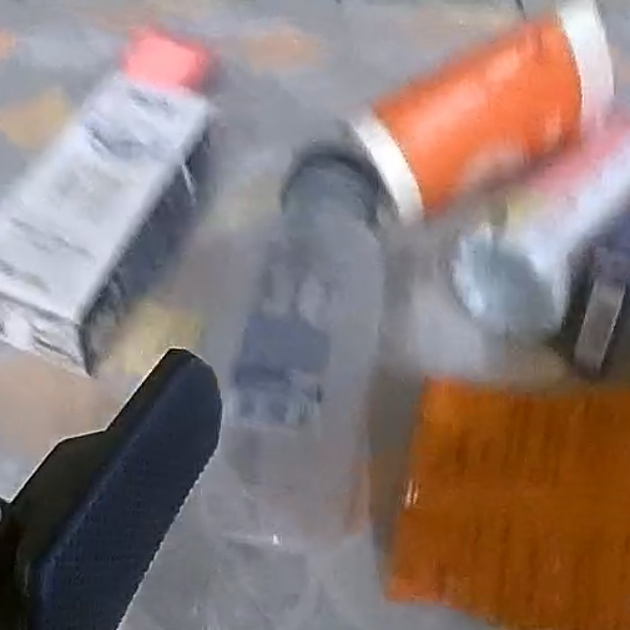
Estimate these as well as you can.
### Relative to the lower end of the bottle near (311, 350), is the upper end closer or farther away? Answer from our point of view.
farther away

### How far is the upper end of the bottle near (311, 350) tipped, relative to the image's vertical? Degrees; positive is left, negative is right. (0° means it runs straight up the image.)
-8

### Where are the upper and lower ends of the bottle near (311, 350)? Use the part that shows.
(341, 152) and (289, 547)

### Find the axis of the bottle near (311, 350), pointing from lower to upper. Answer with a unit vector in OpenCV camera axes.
x=0.12, y=-0.75, z=0.66

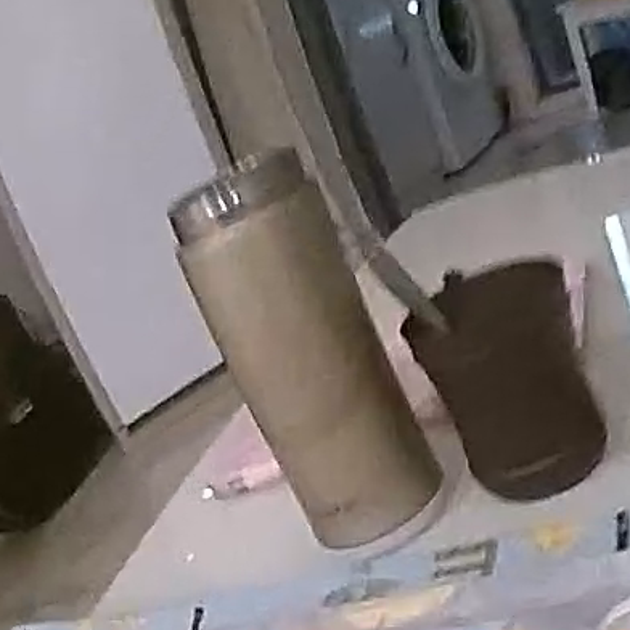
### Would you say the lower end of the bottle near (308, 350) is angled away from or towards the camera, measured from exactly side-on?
away

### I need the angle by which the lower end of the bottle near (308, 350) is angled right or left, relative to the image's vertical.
21 deg right

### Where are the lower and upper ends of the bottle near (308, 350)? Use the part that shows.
(385, 537) and (241, 161)

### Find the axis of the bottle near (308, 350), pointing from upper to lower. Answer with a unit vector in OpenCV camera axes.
x=0.36, y=0.89, z=0.27

